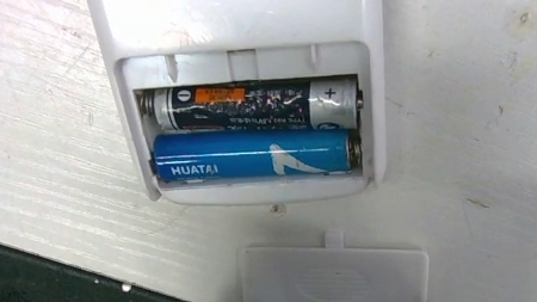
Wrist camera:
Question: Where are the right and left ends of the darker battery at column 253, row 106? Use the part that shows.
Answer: column 362, row 101 and column 139, row 112

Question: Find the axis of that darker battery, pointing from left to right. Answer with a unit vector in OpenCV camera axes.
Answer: (0.97, -0.05, -0.23)

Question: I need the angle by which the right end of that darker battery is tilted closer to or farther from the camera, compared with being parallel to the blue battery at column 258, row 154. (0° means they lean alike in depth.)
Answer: 2 deg closer.

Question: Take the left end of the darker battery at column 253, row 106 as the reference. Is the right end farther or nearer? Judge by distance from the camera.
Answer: Nearer.

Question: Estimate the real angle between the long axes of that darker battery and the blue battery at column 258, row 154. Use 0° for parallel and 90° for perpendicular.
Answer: 2 deg.

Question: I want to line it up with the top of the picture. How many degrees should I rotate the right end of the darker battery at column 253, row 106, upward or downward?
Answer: Turn it 3 deg down.

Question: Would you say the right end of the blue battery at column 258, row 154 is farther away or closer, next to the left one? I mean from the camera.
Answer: Closer.

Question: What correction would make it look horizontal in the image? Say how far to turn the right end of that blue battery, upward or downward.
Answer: Turn it 2 deg down.

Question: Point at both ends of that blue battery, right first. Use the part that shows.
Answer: column 359, row 150 and column 152, row 158

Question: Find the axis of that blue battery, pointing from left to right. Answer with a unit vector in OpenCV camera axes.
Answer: (0.98, -0.05, -0.18)

